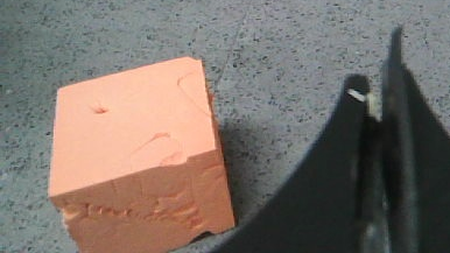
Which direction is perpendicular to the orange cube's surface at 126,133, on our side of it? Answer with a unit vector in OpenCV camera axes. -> [-0.15, -0.63, -0.76]
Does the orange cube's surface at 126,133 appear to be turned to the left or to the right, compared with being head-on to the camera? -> To the left.
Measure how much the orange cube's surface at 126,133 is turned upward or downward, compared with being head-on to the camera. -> 41° upward.
